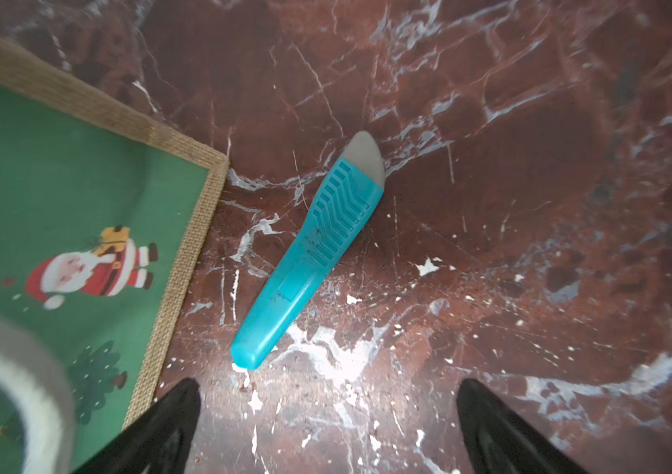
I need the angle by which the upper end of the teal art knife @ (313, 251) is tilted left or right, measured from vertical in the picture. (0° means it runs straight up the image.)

right by 33 deg

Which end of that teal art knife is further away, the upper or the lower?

lower

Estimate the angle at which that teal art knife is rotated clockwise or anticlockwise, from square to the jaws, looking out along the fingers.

clockwise by 35 deg

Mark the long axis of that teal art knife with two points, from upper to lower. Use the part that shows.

(382, 143) and (239, 366)

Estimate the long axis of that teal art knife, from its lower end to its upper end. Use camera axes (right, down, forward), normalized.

[0.56, -0.82, -0.11]

